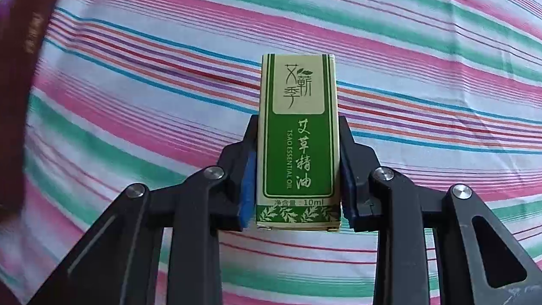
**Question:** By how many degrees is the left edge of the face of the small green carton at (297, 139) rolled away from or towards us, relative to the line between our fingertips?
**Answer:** Away by 1°

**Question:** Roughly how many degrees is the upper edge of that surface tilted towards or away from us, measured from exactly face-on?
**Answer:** Away by 8°

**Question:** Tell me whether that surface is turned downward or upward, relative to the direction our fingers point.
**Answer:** Up

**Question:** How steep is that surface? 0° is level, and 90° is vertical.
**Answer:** 8°

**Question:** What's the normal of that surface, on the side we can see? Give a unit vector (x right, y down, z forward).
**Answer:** (-0.10, -0.09, -0.99)

